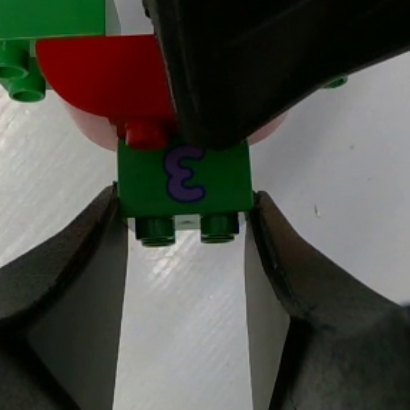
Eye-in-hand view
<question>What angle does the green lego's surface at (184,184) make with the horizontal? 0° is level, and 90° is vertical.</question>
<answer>17°</answer>
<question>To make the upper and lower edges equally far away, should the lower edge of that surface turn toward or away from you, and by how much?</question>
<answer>turn it away from me by 4°</answer>
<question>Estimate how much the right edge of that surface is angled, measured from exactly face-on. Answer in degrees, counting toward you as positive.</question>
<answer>2</answer>
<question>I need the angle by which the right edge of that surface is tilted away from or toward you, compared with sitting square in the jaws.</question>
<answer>away by 1°</answer>
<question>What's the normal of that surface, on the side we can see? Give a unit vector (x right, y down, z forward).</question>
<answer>x=0.00, y=-0.03, z=-1.00</answer>
